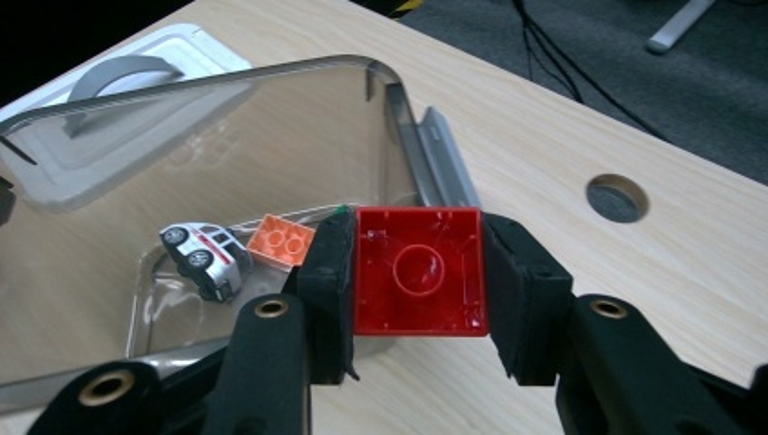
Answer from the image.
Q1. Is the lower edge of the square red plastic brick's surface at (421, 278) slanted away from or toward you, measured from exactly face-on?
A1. toward

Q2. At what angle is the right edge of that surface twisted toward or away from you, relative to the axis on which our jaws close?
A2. 5° toward

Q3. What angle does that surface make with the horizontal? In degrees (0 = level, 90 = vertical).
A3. 14°

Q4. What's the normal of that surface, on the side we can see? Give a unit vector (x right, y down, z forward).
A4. (-0.07, -0.29, -0.95)

